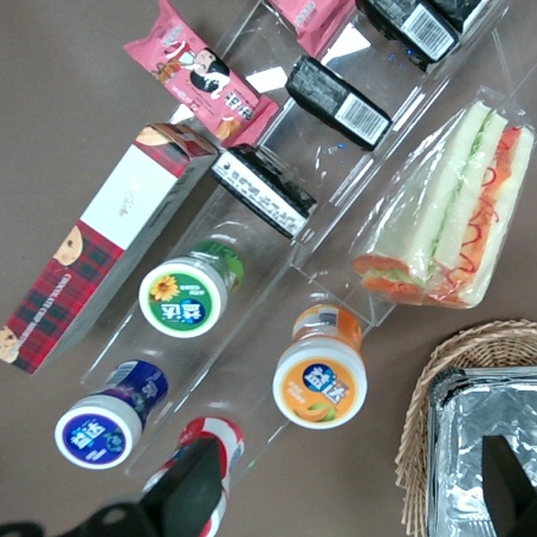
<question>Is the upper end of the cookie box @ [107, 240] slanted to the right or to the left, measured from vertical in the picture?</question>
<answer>to the right</answer>
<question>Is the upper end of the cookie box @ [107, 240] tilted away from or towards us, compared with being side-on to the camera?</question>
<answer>towards us</answer>
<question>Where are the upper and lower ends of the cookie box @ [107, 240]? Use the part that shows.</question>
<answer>[186, 125] and [19, 369]</answer>
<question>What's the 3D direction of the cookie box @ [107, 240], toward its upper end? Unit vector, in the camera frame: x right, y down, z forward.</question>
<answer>(0.58, -0.75, -0.32)</answer>
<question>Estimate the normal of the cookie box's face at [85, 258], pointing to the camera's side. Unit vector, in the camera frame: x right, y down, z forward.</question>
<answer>(-0.15, 0.28, -0.95)</answer>
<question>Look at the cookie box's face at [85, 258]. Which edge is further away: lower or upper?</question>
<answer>the lower edge</answer>
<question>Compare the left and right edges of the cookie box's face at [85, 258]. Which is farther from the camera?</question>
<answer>the left edge</answer>
